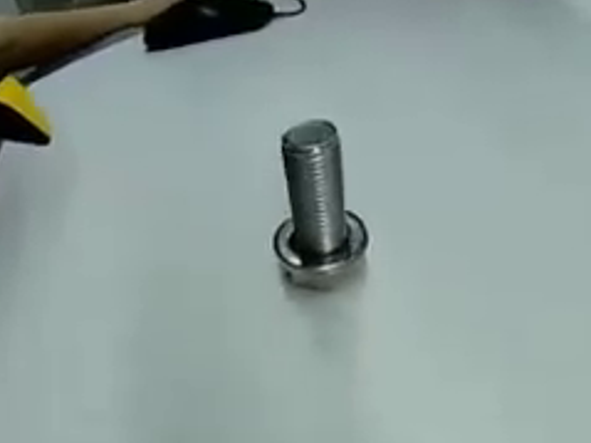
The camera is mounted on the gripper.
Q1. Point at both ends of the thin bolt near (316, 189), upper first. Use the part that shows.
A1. (308, 121) and (323, 258)

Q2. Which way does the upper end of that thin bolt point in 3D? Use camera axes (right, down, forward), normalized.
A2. (-0.13, -0.76, -0.64)

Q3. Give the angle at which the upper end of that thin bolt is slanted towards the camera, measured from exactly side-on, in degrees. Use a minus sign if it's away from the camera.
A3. 37

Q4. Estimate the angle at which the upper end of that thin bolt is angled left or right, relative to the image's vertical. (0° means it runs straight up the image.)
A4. 6° left.

